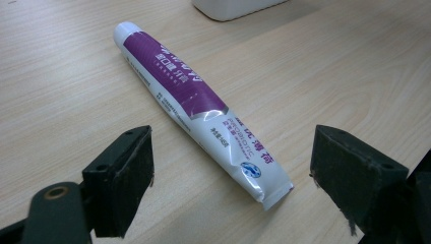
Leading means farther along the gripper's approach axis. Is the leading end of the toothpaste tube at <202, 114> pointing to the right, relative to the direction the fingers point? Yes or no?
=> no
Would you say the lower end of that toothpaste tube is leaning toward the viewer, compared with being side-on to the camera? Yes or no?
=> yes
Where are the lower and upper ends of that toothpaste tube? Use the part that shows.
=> <282, 198> and <118, 25>
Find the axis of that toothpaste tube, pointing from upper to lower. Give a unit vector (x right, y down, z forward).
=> (0.63, 0.65, -0.41)
